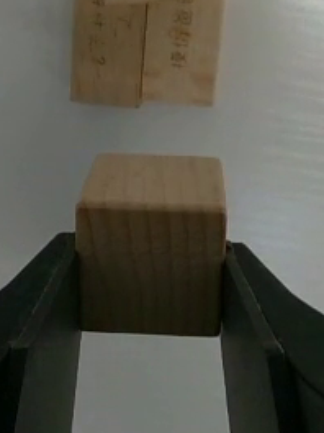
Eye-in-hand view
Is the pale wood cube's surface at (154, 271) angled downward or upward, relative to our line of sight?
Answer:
downward
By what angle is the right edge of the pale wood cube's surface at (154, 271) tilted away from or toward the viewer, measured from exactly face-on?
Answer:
4 degrees toward the viewer
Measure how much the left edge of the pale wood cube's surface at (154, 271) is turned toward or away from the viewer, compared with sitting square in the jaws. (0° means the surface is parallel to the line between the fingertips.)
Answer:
4 degrees away from the viewer
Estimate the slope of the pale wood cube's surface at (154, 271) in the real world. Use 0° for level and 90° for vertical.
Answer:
9 degrees
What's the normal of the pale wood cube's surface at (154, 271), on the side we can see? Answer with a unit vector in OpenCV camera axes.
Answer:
x=-0.05, y=0.51, z=-0.86
